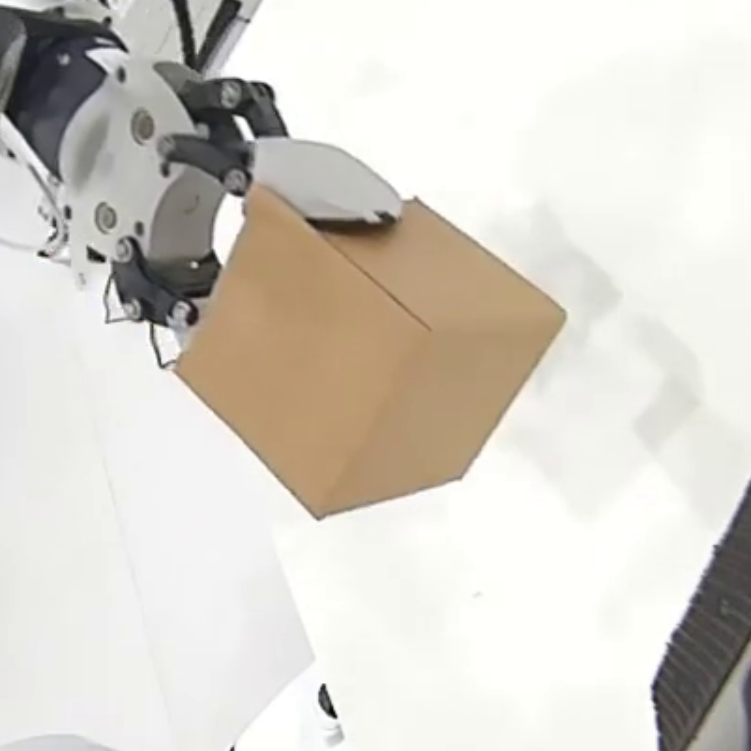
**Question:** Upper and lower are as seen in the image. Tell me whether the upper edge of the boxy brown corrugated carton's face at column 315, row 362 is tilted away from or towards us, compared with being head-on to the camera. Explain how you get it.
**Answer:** Normal (right, down, forward): [-0.60, 0.14, -0.79]
Result: Towards us.

